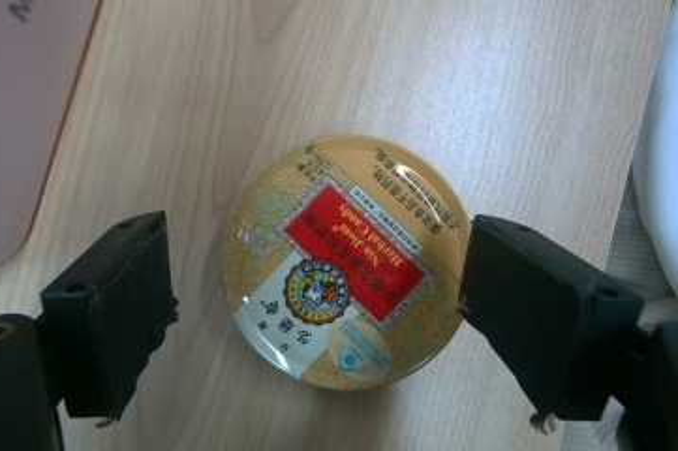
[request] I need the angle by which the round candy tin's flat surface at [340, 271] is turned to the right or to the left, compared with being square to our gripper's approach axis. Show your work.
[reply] Normal (right, down, forward): [0.08, -0.03, -1.00]
Fingers: [-0.14, -0.30, 0.94]
Result: Left by 4 deg.
